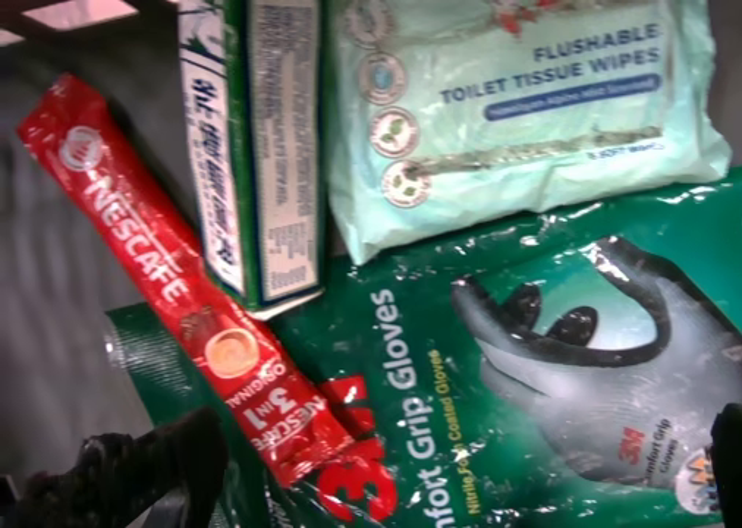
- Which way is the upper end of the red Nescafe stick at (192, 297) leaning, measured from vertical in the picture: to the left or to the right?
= Left
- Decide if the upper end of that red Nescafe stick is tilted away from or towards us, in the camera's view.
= Away
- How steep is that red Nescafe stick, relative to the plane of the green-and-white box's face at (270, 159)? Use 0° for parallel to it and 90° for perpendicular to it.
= 50°
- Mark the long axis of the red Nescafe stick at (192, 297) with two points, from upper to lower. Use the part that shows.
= (31, 85) and (322, 467)
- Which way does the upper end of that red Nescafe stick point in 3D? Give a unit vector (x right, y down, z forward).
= x=-0.58, y=-0.81, z=0.07
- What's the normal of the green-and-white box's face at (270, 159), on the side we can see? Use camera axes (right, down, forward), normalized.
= x=0.56, y=0.48, z=-0.68
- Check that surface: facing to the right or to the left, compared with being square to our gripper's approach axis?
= Right
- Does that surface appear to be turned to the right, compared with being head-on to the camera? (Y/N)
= Y
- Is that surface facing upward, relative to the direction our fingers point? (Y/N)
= N
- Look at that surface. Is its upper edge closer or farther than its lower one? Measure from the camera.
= Closer
